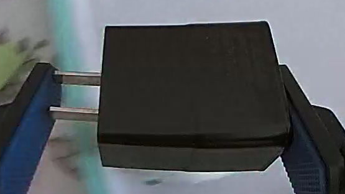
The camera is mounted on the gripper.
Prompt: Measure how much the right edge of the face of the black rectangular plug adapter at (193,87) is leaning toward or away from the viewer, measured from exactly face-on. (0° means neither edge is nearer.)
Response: 4 degrees away

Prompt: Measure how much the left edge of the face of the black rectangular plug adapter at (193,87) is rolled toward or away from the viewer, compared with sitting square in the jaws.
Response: 1 degree away

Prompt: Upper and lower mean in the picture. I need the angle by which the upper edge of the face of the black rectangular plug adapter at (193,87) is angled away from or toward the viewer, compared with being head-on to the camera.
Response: 28 degrees away

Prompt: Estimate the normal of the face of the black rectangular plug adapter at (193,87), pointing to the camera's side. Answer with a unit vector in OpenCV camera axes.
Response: x=0.01, y=-0.45, z=-0.89

